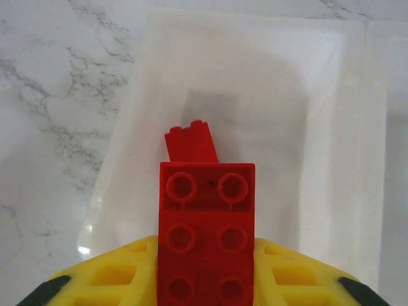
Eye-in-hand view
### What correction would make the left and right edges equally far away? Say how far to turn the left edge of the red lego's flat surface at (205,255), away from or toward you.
turn it toward me by 2 deg

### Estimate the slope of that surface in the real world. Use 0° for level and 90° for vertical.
10 deg

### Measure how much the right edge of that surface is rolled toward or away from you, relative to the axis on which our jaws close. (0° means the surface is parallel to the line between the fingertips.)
toward me by 2 deg

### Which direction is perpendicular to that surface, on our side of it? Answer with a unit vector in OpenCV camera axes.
x=-0.04, y=-0.14, z=-0.99

